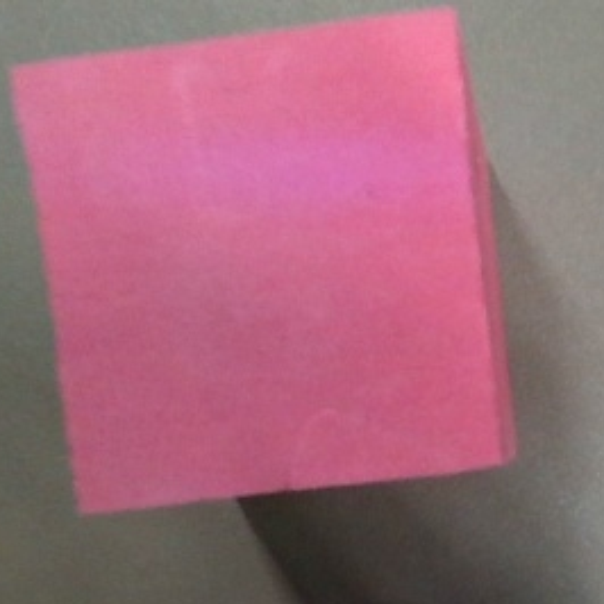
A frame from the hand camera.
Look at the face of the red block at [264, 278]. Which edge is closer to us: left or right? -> the right edge
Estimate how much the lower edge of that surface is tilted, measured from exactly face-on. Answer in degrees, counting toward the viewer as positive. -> 10
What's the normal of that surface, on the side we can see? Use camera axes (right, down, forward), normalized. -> (-0.25, -0.14, -0.96)
